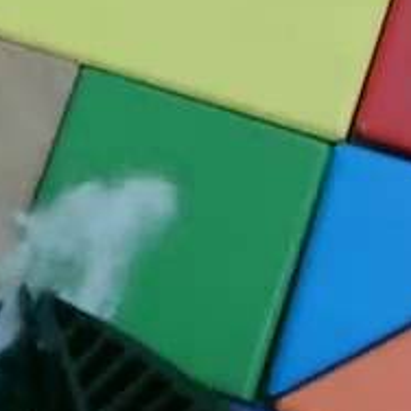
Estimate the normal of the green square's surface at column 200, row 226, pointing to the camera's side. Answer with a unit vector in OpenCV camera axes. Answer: (-0.05, -0.08, -1.00)
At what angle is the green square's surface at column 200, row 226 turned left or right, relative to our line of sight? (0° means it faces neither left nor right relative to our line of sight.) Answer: 3 degrees left.
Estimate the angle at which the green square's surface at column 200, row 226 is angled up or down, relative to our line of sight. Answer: 3 degrees up.
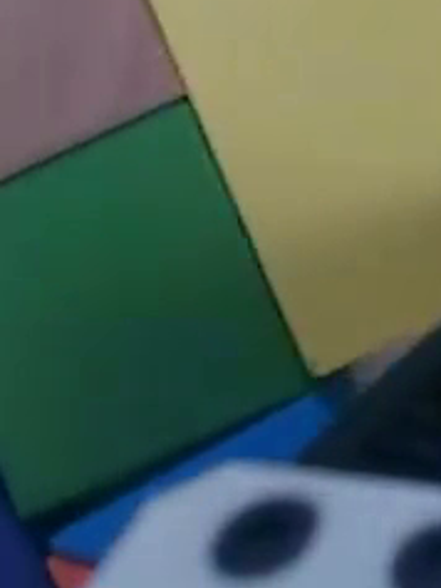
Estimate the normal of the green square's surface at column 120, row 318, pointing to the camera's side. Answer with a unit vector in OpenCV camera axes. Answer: (-0.44, 0.19, -0.88)
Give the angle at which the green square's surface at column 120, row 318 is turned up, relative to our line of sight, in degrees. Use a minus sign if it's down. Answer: -13
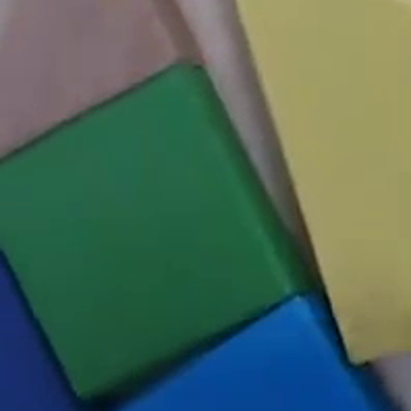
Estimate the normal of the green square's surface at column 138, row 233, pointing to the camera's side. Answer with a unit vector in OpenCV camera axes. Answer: (-0.48, 0.10, -0.87)
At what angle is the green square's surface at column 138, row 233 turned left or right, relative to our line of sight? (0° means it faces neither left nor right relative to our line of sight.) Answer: 32 degrees left.
